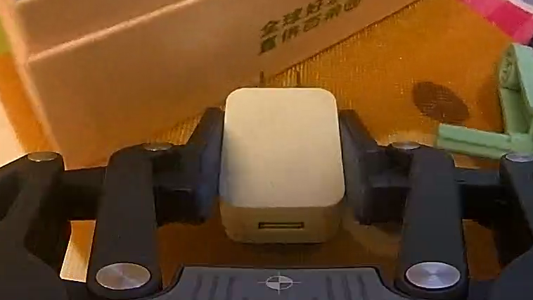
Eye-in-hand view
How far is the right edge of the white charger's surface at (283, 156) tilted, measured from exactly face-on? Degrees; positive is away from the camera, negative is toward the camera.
-1
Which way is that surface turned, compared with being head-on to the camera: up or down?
Up
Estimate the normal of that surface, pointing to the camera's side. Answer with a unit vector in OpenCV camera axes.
(-0.04, -0.48, -0.88)
